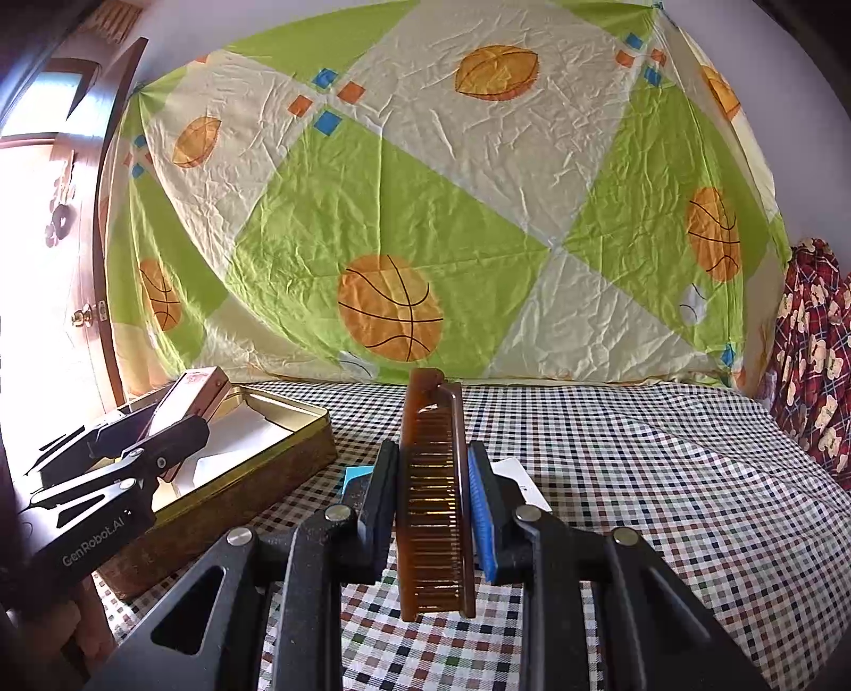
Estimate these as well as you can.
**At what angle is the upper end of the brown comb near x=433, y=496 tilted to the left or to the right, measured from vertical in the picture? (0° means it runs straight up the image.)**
0 deg

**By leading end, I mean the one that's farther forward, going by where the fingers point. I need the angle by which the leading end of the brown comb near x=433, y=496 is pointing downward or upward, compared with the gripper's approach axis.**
36 deg up

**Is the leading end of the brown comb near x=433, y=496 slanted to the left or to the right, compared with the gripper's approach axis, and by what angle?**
1 deg right

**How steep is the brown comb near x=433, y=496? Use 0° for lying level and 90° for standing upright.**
33 deg

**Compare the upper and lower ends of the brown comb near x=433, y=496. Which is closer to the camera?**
Lower

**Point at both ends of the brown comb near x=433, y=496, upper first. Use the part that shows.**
x=434, y=368 and x=432, y=621

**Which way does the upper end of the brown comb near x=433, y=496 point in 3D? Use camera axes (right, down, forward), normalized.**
[0.02, -0.74, 0.67]

